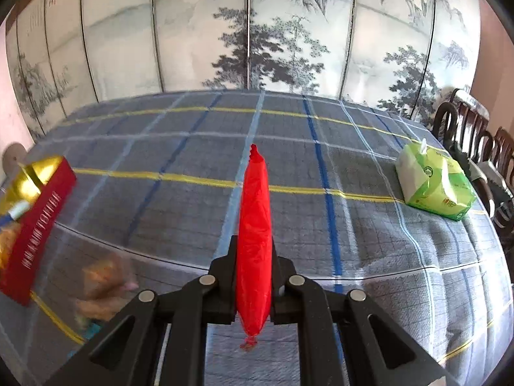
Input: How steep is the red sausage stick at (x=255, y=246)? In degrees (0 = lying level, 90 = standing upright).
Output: 5 degrees
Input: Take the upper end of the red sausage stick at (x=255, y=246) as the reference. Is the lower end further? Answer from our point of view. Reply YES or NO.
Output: NO
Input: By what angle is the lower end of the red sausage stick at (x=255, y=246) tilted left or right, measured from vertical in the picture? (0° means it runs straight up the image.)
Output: Left by 2 degrees
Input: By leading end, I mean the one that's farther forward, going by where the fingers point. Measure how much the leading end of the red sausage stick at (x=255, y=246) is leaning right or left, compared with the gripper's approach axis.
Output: Right by 2 degrees
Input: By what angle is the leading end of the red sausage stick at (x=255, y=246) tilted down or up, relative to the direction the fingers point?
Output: Up by 35 degrees
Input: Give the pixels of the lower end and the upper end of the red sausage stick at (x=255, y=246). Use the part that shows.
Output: (x=252, y=348) and (x=257, y=144)
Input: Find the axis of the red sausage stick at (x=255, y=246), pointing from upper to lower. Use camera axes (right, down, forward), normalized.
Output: (-0.02, 0.78, -0.62)
